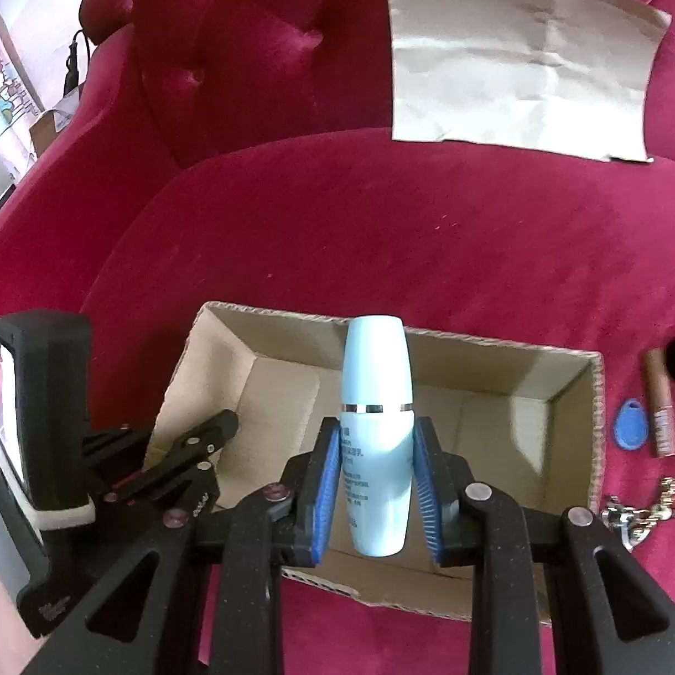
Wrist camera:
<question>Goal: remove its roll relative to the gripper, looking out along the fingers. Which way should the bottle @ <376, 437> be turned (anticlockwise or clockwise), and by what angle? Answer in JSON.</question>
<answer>{"turn": "clockwise", "degrees": 1}</answer>
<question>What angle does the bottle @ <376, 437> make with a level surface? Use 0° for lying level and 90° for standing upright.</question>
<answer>22 degrees</answer>
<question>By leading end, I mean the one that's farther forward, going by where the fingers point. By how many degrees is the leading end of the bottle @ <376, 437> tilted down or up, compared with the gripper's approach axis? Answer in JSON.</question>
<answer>{"direction": "up", "degrees": 71}</answer>
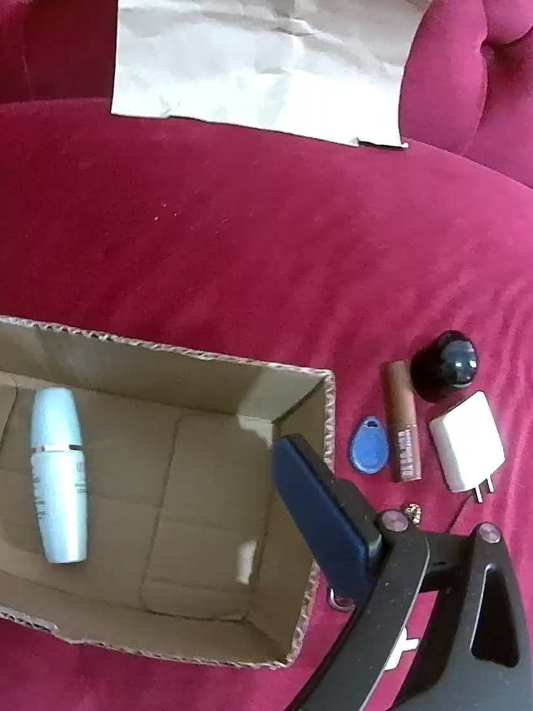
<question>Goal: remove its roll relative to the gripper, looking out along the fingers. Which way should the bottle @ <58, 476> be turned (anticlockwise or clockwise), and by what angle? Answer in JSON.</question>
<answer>{"turn": "clockwise", "degrees": 7}</answer>
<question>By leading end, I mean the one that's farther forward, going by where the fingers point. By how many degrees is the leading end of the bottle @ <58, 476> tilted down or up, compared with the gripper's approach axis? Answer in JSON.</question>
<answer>{"direction": "up", "degrees": 50}</answer>
